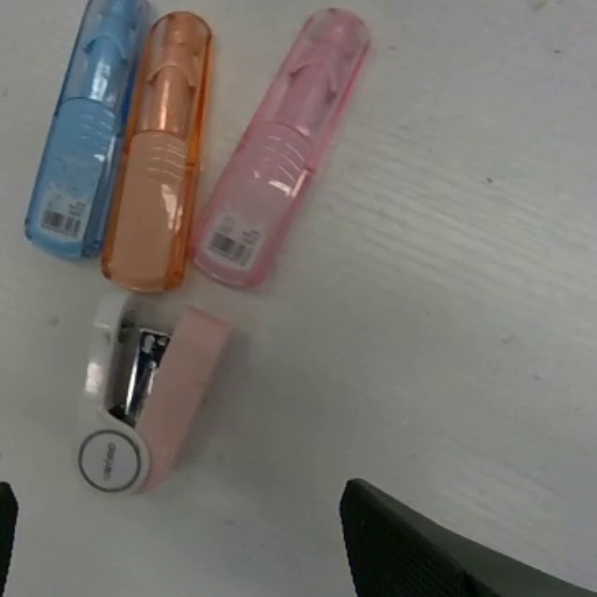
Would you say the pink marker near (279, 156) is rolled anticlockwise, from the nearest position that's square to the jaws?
no

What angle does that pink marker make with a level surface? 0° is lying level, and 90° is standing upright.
3°

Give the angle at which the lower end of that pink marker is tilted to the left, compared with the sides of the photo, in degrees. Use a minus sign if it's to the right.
25

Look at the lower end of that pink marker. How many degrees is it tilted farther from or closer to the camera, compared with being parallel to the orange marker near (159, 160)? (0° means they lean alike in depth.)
farther by 2°

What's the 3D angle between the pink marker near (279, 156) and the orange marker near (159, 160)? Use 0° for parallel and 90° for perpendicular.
14°

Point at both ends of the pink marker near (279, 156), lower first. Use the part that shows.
(220, 281) and (347, 11)

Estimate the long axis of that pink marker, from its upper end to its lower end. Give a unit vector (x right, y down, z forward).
[-0.44, 0.90, -0.02]

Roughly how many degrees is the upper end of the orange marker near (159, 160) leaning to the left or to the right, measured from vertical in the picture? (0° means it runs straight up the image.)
right by 10°

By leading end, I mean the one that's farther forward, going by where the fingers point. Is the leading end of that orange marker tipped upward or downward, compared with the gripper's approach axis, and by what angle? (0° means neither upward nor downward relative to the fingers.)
up by 49°

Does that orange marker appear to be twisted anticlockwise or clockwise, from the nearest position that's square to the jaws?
clockwise

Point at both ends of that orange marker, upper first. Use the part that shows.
(186, 12) and (136, 290)

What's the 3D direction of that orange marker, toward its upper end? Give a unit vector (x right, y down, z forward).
[0.20, -0.98, 0.03]

